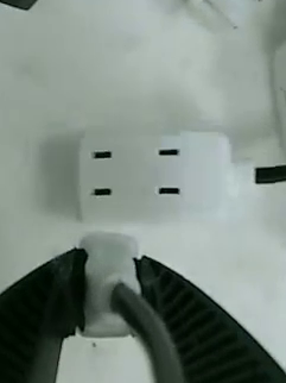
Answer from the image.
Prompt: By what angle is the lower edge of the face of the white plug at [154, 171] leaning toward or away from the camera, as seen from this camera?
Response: Toward the camera by 7°.

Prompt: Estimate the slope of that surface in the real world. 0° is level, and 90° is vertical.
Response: 10°.

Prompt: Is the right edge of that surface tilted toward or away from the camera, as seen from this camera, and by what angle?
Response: Toward the camera by 1°.

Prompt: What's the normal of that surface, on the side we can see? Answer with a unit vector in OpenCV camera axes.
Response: (-0.05, -0.09, -0.99)

